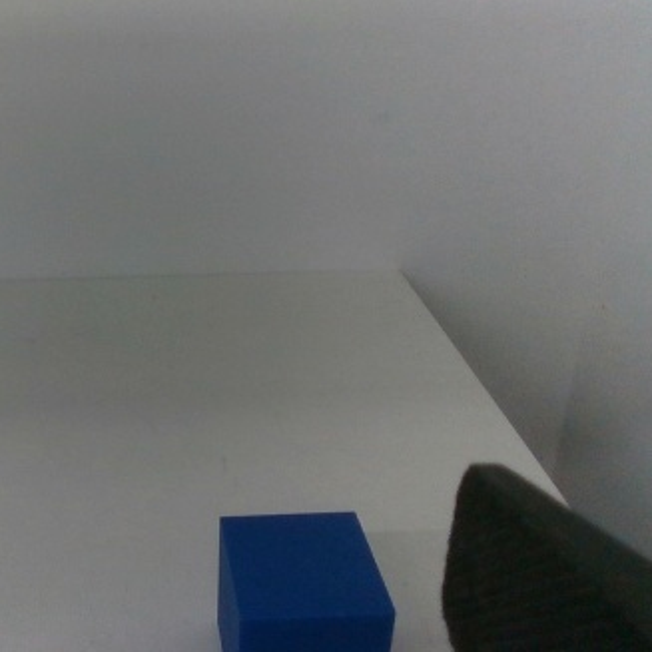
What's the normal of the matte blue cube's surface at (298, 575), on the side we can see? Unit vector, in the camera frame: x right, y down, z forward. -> [0.07, -0.89, -0.44]
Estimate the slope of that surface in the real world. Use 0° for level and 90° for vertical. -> 1°
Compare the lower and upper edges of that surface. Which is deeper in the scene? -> upper
